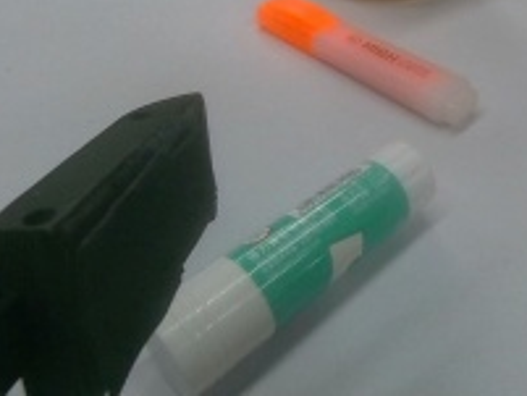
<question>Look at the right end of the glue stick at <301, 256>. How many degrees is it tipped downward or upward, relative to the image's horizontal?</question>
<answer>37 deg upward.</answer>
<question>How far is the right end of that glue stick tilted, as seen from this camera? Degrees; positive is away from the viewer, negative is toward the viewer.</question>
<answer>23</answer>
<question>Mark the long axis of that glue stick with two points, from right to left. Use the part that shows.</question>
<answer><424, 162> and <156, 366></answer>
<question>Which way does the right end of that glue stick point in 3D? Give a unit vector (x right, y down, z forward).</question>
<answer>(0.78, -0.50, 0.37)</answer>
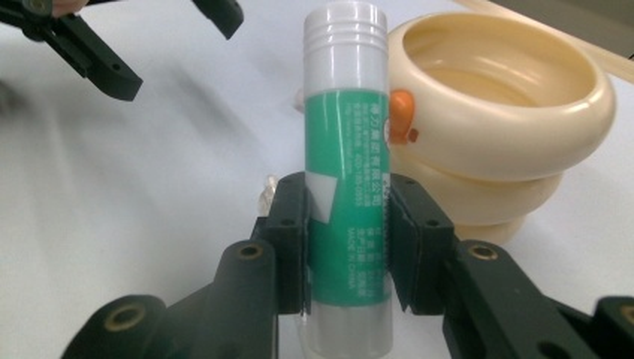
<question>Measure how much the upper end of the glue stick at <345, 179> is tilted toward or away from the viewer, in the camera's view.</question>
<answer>3 deg away from the viewer.</answer>
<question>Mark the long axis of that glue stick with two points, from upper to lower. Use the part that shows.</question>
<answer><339, 1> and <351, 358></answer>
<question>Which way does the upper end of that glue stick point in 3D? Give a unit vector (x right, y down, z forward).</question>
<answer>(-0.03, -1.00, 0.04)</answer>
